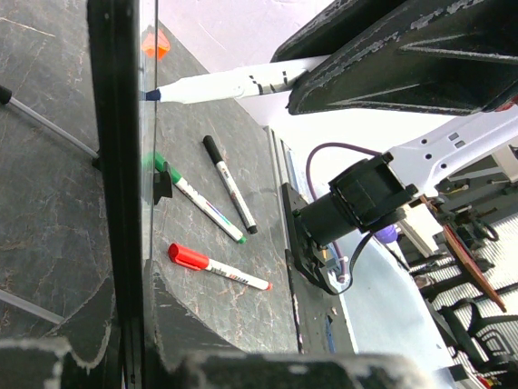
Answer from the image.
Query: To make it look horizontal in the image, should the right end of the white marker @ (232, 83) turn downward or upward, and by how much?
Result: turn it downward by 11 degrees
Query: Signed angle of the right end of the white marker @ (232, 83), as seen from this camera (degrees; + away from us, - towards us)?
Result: 31
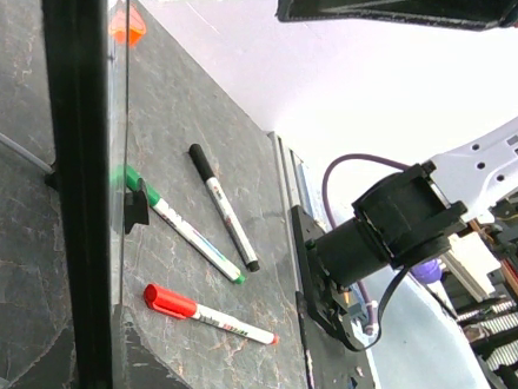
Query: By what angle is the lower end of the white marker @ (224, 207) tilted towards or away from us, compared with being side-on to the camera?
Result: towards us by 24 degrees
